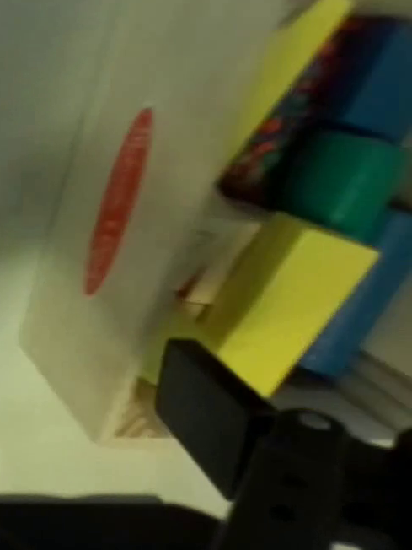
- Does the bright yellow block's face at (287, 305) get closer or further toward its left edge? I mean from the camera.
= Closer.
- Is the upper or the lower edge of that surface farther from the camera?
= Lower.
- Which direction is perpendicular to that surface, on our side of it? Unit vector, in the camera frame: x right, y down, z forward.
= (0.48, 0.39, -0.79)
